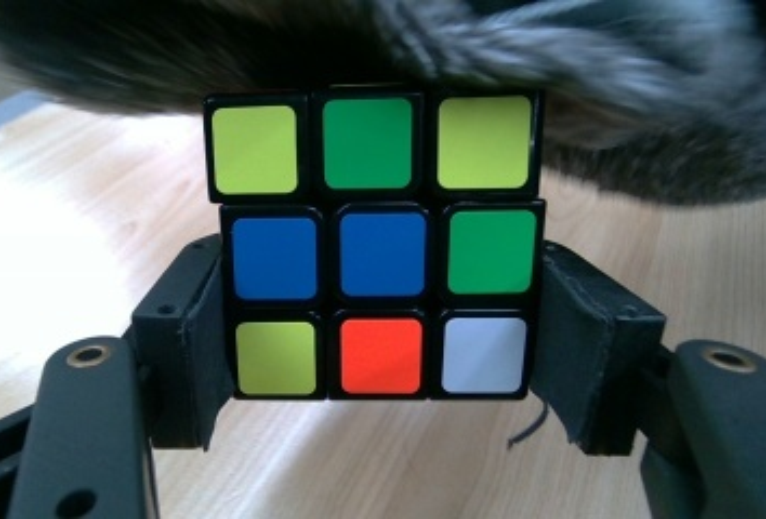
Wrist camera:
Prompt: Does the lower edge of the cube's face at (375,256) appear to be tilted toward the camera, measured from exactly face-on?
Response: Nope.

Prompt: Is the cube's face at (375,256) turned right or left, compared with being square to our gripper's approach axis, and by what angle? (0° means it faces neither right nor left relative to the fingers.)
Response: 5° left.

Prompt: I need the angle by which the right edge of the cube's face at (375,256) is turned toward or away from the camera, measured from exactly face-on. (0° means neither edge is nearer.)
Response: 1° away from the camera.

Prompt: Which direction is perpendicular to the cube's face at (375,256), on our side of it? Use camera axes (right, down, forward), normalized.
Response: x=0.03, y=0.20, z=-0.98

